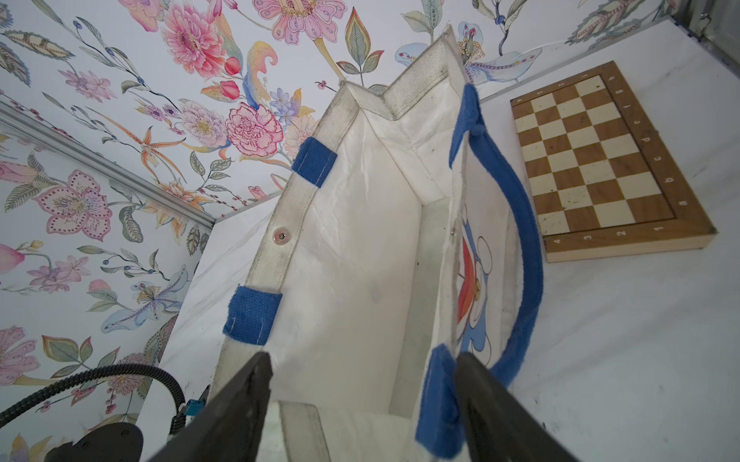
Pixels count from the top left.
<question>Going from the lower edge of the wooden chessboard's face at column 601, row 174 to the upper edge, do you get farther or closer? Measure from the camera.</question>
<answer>Farther</answer>
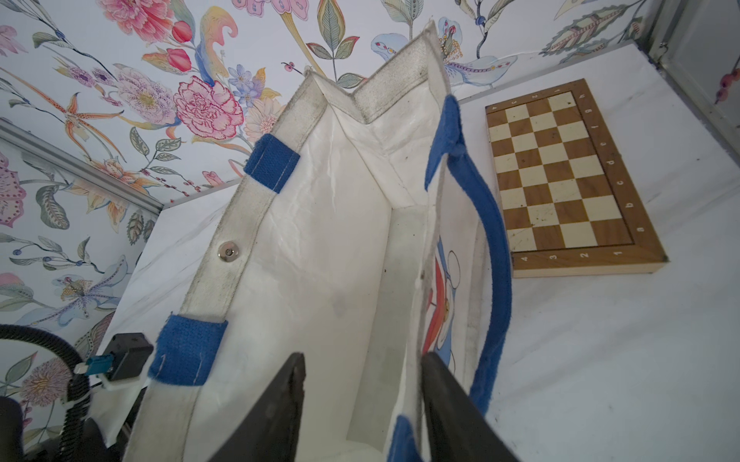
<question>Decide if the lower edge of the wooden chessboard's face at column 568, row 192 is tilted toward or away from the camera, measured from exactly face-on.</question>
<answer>Toward</answer>
